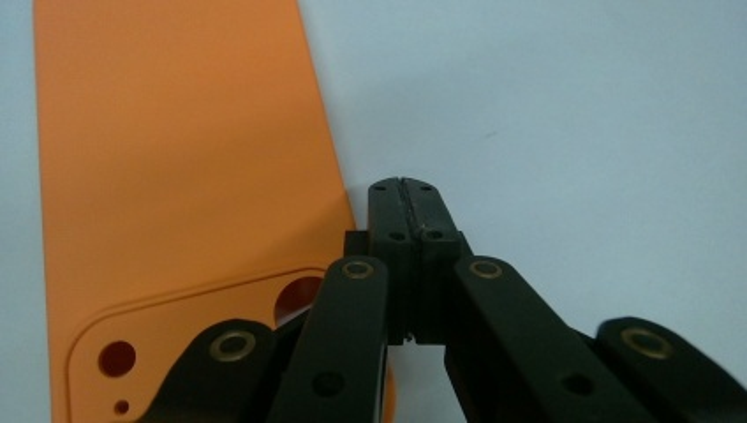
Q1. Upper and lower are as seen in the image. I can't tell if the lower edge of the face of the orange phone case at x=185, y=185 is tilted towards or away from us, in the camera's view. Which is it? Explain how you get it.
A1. Normal (right, down, forward): x=0.11, y=-0.29, z=-0.95
Result: Towards

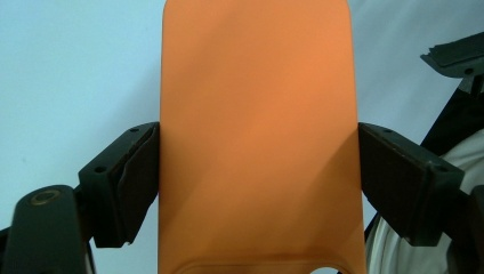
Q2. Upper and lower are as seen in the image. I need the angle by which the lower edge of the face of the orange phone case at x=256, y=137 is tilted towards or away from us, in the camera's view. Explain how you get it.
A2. Normal (right, down, forward): x=0.04, y=-0.08, z=-1.00
Result: Towards by 5 deg

